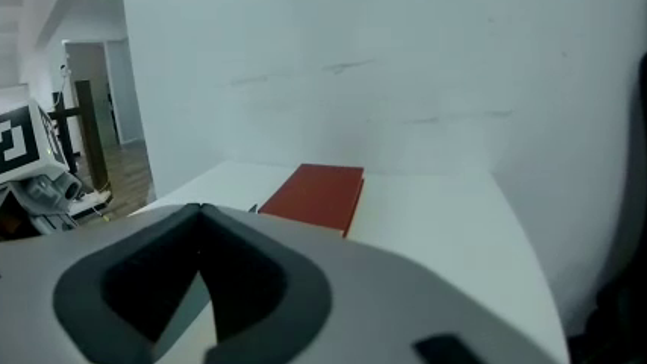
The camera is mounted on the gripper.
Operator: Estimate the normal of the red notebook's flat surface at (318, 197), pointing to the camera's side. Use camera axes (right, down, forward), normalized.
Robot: x=-0.03, y=-0.88, z=-0.47
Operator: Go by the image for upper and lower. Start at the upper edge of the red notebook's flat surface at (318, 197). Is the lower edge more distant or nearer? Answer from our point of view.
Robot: nearer
